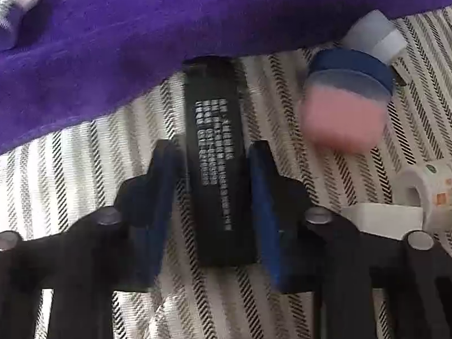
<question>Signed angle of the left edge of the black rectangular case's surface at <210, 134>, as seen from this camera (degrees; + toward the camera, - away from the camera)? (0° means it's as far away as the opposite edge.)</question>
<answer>-2</answer>
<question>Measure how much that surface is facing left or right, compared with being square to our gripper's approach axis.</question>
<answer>4° left.</answer>
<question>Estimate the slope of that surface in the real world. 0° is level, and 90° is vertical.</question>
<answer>3°.</answer>
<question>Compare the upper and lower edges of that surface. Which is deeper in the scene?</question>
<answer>Upper.</answer>
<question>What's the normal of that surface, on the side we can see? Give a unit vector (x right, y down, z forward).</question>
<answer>(0.00, -0.17, -0.99)</answer>
